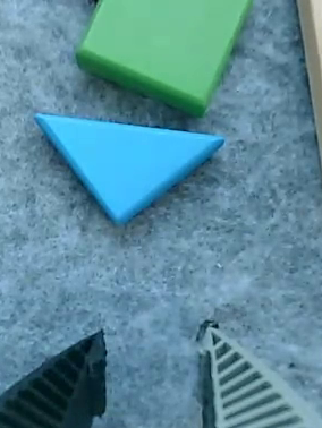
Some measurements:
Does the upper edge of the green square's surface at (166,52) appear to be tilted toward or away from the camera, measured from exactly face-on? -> away
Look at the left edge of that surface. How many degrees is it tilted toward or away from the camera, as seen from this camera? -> 4° toward
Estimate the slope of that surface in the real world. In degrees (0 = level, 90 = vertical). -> 2°
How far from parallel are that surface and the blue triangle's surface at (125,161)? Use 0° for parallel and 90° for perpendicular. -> 2°
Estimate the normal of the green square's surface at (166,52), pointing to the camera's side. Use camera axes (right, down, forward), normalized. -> x=0.06, y=-0.15, z=-0.99
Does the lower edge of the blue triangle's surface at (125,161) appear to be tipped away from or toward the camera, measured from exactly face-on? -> toward
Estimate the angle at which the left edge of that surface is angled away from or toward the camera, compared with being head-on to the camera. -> 0°
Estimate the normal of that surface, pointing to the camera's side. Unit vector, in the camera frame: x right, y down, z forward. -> x=0.08, y=-0.17, z=-0.98
